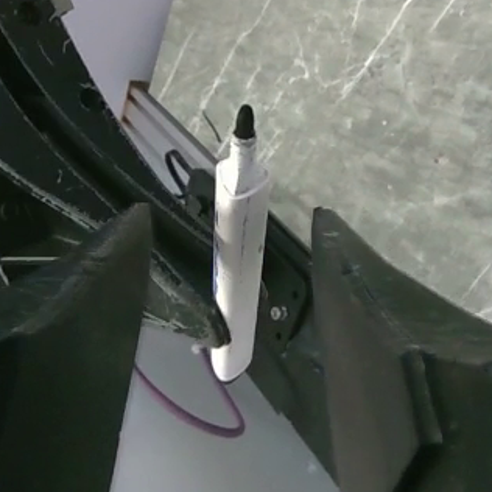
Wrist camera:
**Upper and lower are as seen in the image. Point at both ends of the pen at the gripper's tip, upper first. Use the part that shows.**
(242, 104) and (236, 382)

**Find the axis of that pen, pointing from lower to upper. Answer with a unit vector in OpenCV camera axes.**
(0.02, -0.66, -0.75)

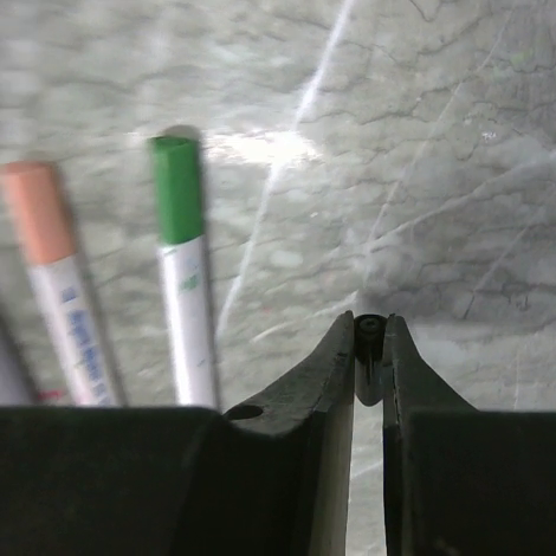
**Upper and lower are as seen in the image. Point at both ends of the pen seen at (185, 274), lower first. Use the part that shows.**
(198, 410) and (173, 136)

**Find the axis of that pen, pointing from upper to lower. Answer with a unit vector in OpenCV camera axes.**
(-0.02, 0.84, 0.54)

